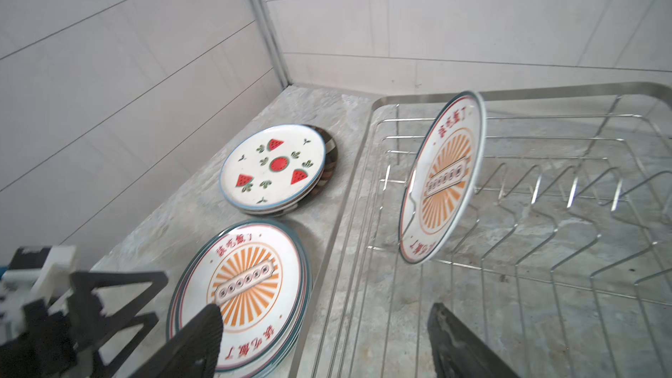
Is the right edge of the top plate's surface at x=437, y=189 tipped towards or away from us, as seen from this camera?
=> towards
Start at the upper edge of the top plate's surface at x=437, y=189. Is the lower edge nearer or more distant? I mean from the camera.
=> nearer
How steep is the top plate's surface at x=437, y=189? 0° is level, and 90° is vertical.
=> 67 deg
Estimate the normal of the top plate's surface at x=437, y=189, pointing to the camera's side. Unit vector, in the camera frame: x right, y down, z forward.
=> (-0.93, -0.36, 0.02)
